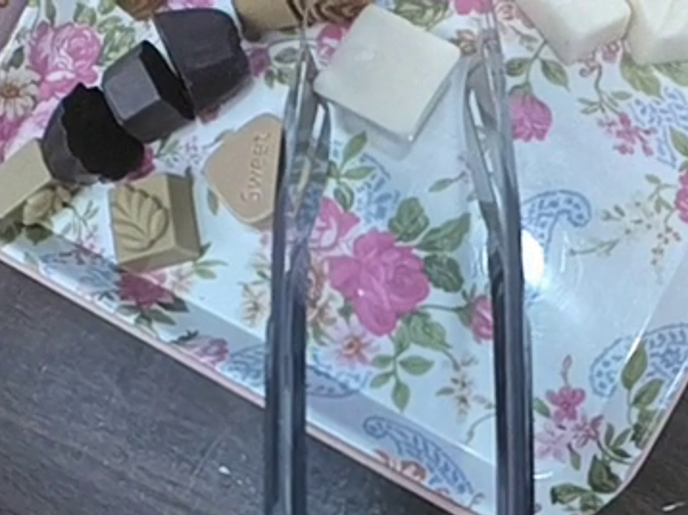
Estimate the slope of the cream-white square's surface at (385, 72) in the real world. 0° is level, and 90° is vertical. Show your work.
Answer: Normal (right, down, forward): (-0.10, -0.06, -0.99)
Up: (-0.16, -0.14, -0.98)
Result: 6 degrees
